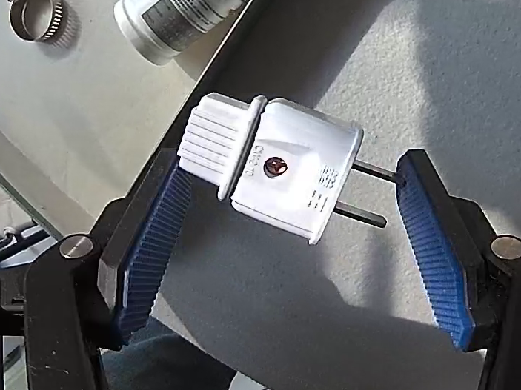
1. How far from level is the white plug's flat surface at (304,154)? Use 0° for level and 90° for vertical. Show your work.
Normal (right, down, forward): [-0.26, 0.28, -0.93]
Up: [-0.18, 0.30, -0.94]
Result: 5°
